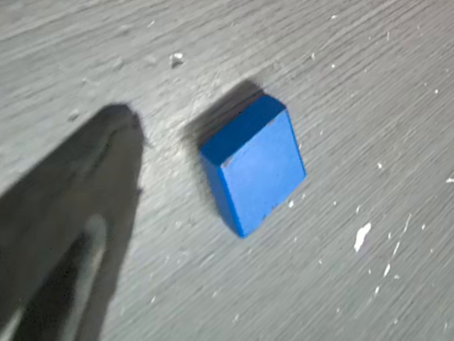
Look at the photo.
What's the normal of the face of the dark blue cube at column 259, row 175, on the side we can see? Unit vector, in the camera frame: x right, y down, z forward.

(0.52, 0.38, -0.77)

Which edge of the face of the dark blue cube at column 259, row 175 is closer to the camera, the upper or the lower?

the upper edge

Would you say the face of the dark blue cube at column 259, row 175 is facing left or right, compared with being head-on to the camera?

right

